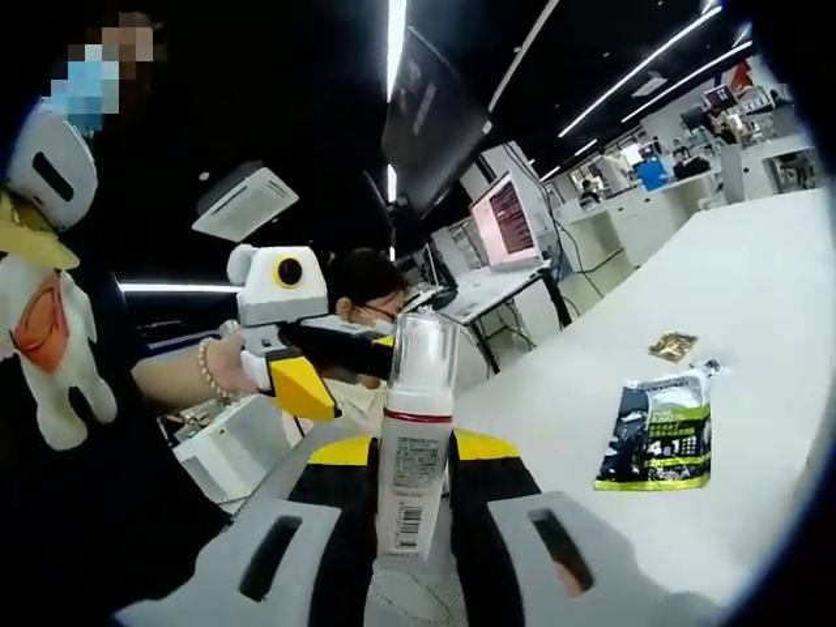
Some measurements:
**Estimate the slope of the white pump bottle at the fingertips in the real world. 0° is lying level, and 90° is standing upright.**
55°

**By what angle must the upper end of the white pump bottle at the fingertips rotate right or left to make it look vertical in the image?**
Turn it 6° left

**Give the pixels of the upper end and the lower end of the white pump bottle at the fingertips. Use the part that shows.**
(427, 311) and (401, 559)

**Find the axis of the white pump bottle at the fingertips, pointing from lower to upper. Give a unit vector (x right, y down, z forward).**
(0.09, -0.99, 0.05)

